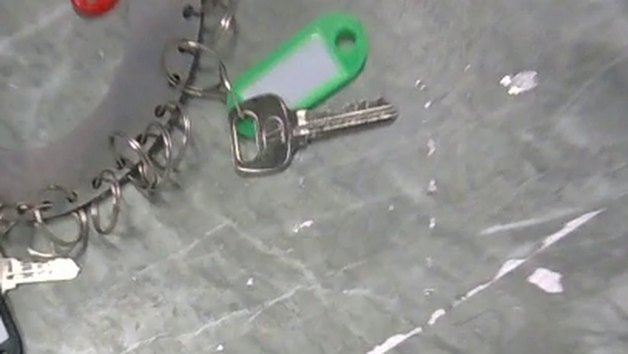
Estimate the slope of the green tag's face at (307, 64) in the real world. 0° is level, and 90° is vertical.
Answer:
3 deg
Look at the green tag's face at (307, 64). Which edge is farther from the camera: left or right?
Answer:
left
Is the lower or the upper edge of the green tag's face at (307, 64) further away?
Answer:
upper
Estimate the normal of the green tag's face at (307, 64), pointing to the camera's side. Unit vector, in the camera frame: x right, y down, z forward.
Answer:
[-0.13, -0.20, -0.97]
